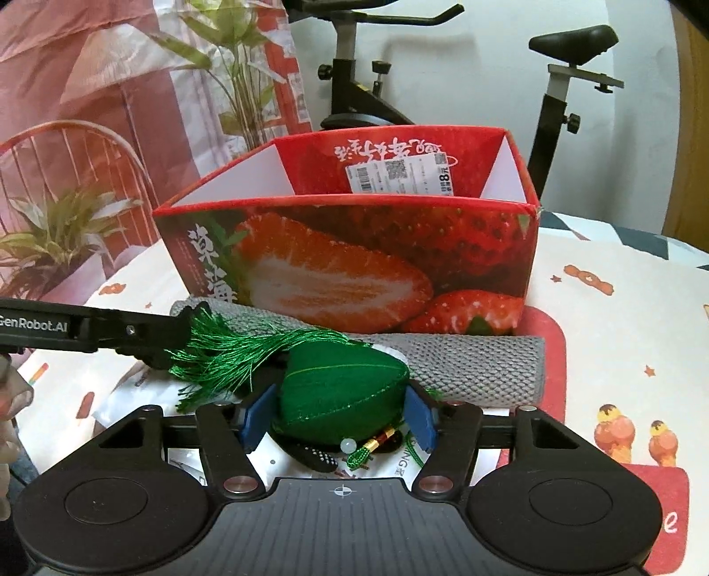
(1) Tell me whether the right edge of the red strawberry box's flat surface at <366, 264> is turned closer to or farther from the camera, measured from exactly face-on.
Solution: closer
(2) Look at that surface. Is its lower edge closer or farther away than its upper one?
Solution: farther away
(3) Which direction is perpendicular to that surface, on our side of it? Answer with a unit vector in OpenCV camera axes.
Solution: [-0.35, 0.60, -0.72]
